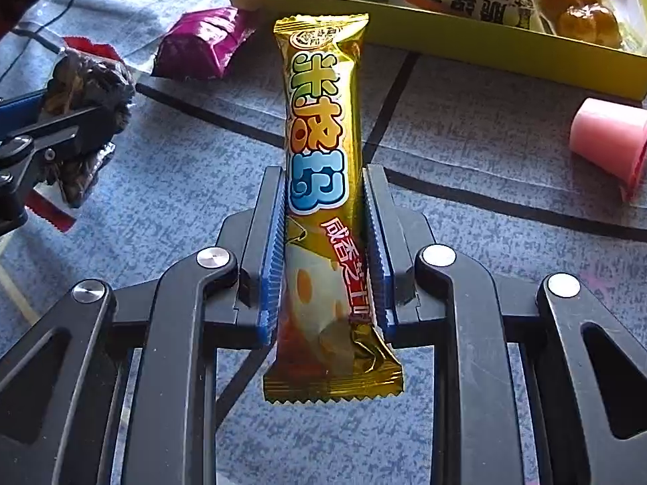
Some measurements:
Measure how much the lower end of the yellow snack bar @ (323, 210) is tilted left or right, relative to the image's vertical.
Right by 2°

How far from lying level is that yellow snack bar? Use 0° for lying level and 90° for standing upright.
7°

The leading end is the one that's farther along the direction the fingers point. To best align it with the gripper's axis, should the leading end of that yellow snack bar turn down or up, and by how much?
Turn it down by 37°

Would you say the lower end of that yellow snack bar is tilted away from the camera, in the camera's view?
No

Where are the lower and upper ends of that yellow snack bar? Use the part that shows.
(331, 401) and (316, 15)

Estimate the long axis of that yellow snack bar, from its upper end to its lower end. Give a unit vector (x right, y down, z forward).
[0.04, 0.97, -0.24]

